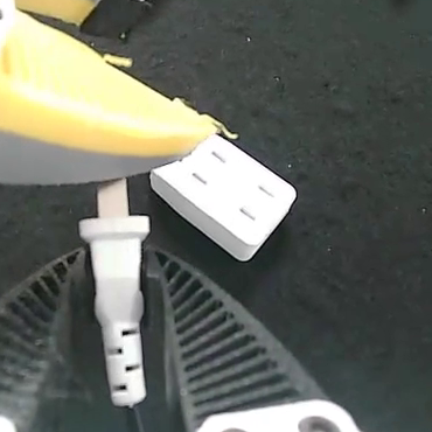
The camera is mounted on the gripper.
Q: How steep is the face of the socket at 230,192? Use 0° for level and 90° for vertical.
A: 4 degrees
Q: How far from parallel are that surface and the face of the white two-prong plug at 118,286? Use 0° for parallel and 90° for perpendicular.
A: 31 degrees
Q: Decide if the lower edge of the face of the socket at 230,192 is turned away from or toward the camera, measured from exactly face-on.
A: Toward
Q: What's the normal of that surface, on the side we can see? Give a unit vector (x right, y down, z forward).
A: (0.16, -0.33, -0.93)
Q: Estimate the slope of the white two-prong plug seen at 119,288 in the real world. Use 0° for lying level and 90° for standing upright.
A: 33 degrees
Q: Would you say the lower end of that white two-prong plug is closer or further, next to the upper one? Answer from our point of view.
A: Further
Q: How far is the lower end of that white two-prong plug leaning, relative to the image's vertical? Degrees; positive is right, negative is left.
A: 3
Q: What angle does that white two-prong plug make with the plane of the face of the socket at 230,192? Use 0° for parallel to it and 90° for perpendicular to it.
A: 30 degrees
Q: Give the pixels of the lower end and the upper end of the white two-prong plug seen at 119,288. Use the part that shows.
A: 126,407 and 113,181
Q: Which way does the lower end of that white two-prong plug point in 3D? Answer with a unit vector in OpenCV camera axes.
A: (0.03, 0.98, 0.19)
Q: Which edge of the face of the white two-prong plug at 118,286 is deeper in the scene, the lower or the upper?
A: Lower
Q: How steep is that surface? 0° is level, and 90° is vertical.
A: 34 degrees
